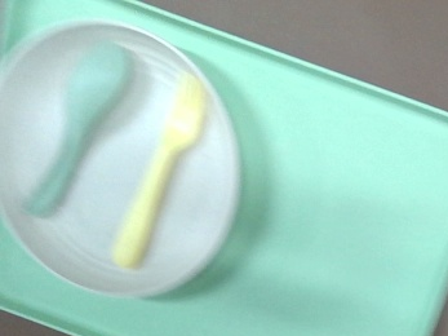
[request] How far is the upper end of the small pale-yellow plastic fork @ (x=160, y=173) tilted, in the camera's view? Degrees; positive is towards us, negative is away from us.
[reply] 14
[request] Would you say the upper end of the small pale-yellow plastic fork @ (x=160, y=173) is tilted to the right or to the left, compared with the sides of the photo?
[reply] to the right
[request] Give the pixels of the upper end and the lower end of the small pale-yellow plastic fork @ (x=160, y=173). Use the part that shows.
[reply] (x=201, y=80) and (x=119, y=265)
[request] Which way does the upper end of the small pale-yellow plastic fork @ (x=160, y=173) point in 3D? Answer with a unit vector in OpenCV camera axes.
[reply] x=0.44, y=-0.88, z=-0.17
